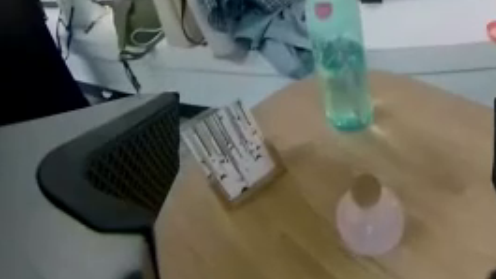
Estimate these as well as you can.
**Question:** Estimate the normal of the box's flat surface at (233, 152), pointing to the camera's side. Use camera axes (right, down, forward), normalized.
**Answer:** [0.38, 0.37, -0.85]

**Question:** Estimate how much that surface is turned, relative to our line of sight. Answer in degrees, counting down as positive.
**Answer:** 26

